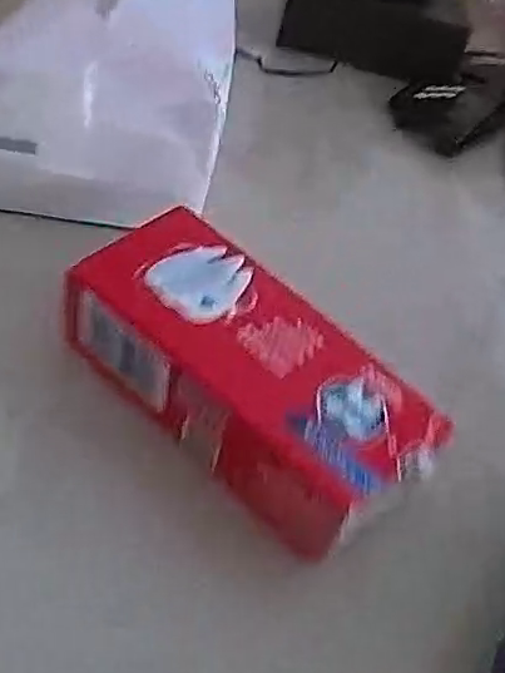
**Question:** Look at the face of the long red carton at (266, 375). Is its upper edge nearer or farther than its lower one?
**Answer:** Farther

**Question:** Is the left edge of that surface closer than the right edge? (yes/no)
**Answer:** Yes

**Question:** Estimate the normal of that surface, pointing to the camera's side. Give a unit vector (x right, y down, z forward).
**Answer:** [0.19, -0.64, -0.74]

